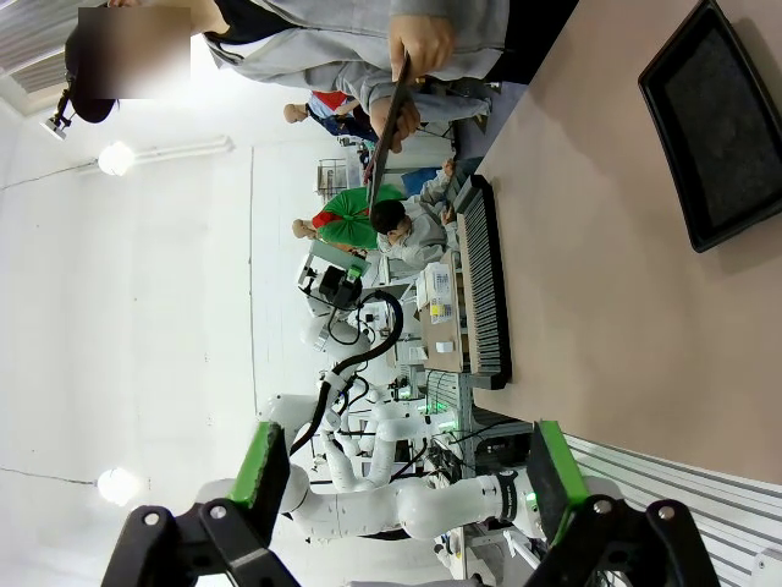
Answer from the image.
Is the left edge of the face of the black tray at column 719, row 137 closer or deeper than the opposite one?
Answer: deeper
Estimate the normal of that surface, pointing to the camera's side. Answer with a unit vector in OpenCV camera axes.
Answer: [-0.99, 0.05, -0.15]
